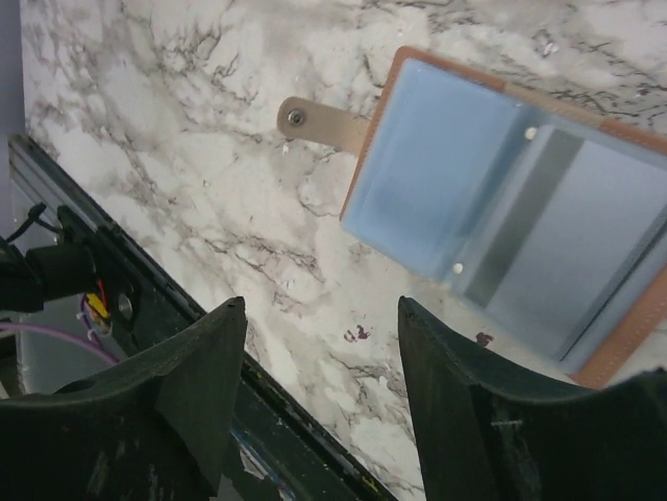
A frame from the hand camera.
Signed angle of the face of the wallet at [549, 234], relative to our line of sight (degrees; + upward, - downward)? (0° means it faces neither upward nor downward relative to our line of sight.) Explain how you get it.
Normal (right, down, forward): x=-0.68, y=0.14, z=-0.72
Result: -6
